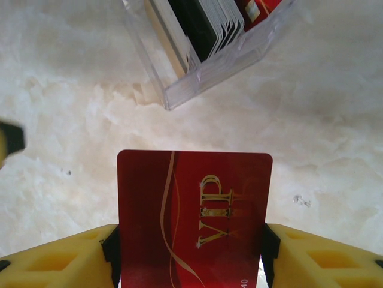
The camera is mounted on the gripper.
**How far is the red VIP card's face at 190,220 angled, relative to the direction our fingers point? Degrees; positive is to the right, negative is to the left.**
5

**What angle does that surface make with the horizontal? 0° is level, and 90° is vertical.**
21 degrees.

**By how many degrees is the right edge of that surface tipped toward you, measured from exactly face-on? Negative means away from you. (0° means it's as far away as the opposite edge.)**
-5

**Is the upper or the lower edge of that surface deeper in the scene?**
Lower.

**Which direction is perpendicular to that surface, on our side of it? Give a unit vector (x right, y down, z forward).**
(0.09, 0.13, -0.99)

